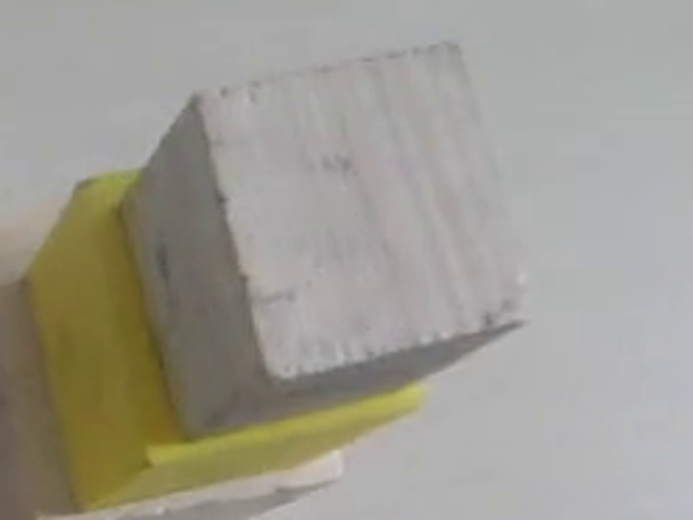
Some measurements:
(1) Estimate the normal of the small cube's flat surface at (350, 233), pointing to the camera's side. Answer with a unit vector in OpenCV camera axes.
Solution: [0.43, -0.26, -0.86]
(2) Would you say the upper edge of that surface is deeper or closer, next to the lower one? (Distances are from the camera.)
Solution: Deeper
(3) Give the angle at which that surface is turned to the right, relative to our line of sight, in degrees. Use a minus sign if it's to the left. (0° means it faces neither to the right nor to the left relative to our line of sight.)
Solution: 27
